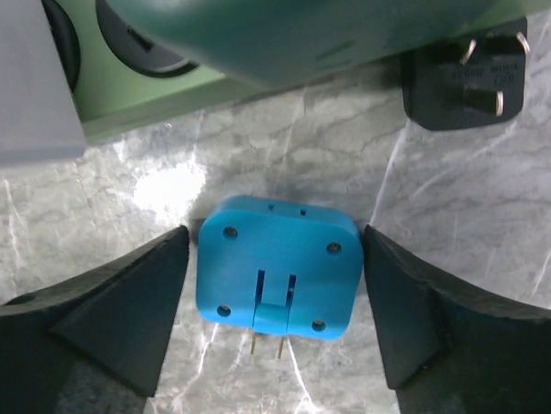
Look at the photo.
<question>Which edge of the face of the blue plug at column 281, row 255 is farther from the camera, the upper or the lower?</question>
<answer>The lower edge.</answer>
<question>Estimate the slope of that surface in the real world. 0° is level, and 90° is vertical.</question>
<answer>2°.</answer>
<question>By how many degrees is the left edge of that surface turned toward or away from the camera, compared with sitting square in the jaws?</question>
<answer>2° away from the camera.</answer>
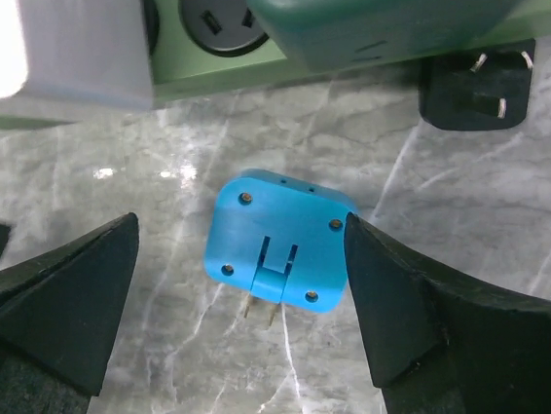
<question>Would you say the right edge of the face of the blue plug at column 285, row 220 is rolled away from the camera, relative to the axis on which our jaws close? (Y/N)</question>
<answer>N</answer>
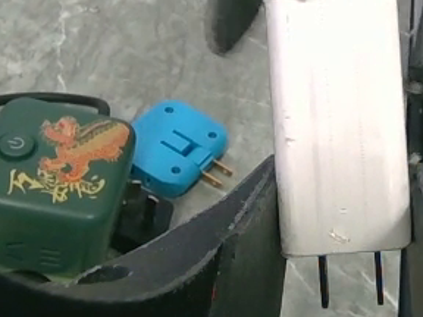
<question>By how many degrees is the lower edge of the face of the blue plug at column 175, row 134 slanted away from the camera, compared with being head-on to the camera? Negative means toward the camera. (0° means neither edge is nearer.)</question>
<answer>-42</answer>
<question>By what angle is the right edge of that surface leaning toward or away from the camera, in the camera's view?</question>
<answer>7° away from the camera.</answer>
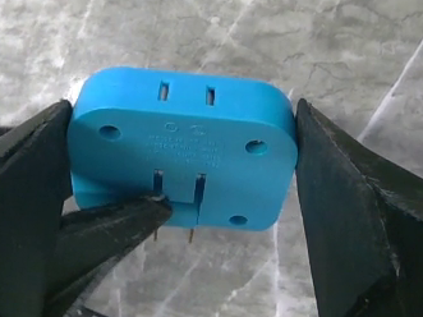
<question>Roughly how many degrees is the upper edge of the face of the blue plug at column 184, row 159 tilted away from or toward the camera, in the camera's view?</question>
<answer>56° toward the camera.</answer>
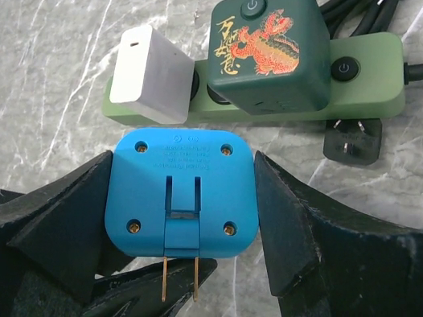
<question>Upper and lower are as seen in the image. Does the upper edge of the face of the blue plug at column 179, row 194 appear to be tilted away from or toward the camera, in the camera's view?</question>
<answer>Away from the camera.</answer>
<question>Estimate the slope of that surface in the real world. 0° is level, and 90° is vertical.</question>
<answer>38°.</answer>
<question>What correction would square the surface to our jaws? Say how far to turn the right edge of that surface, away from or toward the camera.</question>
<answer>Turn it 2° toward the camera.</answer>
